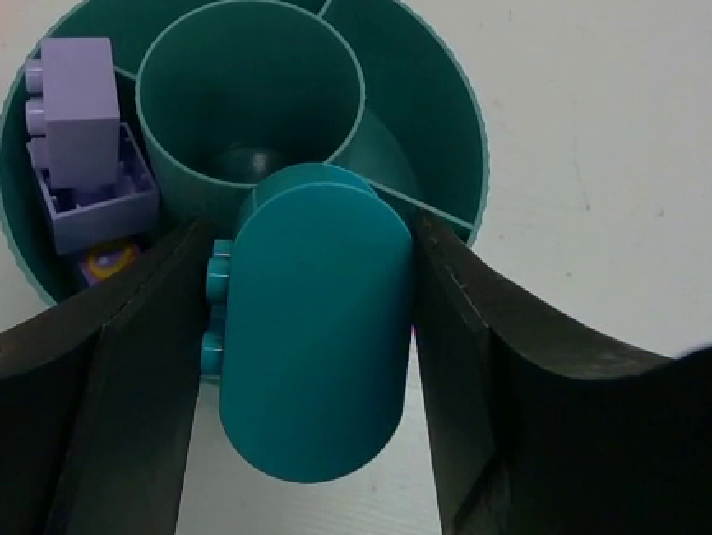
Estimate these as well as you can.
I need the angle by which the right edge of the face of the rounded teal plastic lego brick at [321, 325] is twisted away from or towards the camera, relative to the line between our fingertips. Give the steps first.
Normal (right, down, forward): (0.12, 0.30, -0.95)
Line between the fingertips: (1.00, -0.01, 0.02)
Result: Away by 5 deg
